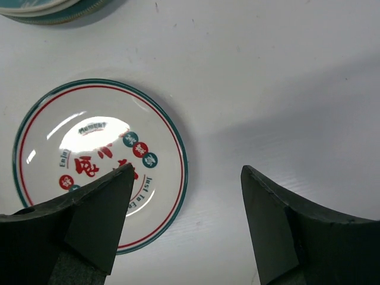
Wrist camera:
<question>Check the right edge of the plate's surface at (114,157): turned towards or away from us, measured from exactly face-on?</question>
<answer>Towards us</answer>
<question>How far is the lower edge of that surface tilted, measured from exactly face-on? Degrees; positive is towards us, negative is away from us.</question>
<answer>-8</answer>
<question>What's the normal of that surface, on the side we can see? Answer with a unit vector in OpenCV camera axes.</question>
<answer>(-0.08, 0.06, -0.99)</answer>
